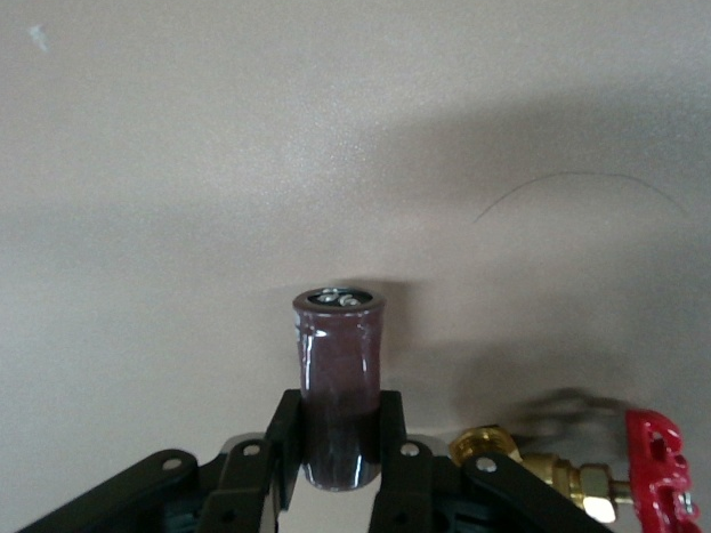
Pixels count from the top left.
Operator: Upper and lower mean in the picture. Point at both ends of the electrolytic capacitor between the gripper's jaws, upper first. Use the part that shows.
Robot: (335, 287) and (343, 490)
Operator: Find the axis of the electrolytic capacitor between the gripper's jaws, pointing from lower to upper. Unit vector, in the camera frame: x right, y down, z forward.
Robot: [-0.03, -0.98, -0.17]
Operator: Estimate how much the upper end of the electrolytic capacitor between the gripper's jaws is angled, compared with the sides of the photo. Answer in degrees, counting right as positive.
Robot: -2
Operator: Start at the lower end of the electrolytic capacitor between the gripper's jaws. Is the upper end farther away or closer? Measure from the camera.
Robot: Closer
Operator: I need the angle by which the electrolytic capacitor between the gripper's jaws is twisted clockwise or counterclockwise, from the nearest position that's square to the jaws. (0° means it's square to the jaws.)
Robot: 0 deg
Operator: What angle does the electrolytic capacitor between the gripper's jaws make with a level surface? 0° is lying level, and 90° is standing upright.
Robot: 4 deg
